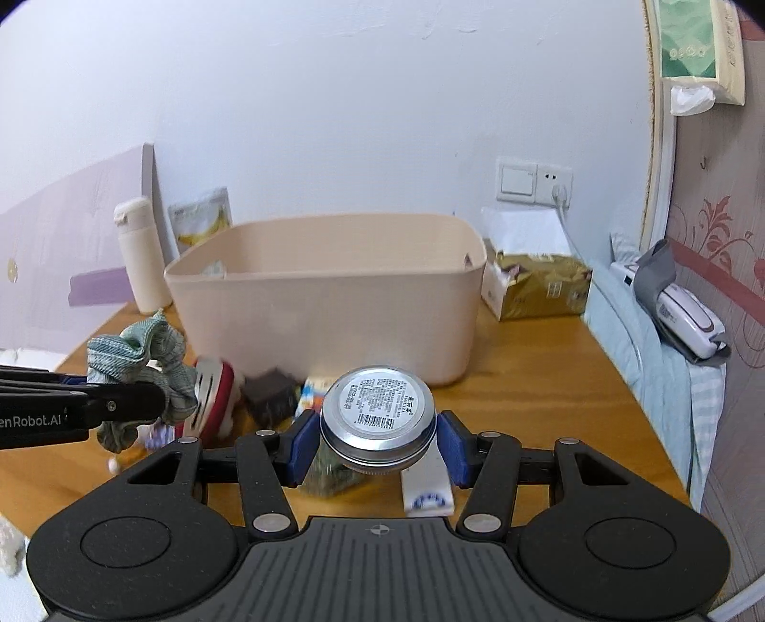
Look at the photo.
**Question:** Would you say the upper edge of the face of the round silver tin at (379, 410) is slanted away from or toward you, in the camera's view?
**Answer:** Away from me

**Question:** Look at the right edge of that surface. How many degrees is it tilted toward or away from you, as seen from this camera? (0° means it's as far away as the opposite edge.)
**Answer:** Toward me by 3 deg

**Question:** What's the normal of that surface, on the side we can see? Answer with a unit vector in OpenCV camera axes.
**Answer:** (-0.04, -0.75, -0.66)

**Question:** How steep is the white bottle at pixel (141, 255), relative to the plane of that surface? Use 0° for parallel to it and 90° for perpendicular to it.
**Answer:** 77 deg

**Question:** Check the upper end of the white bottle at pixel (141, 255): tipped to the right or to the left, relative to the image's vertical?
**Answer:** To the left

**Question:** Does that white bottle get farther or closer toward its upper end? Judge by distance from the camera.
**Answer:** Closer

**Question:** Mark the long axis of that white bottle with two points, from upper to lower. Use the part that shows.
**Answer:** (130, 200) and (156, 310)

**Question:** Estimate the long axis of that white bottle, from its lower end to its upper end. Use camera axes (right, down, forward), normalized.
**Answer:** (0.00, -0.88, -0.48)

